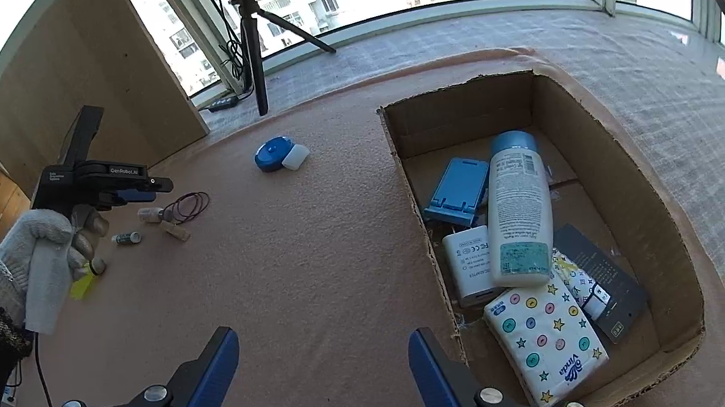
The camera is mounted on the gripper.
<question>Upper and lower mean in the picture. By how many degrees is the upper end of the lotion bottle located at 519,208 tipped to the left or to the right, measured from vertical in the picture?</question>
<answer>To the left by 3 deg</answer>
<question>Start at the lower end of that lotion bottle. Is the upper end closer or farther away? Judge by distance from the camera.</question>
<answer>Farther away</answer>
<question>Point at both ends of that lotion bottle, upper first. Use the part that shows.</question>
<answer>511,131 and 519,286</answer>
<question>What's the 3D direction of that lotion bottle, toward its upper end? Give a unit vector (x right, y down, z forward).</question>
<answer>(0.27, -0.75, 0.61)</answer>
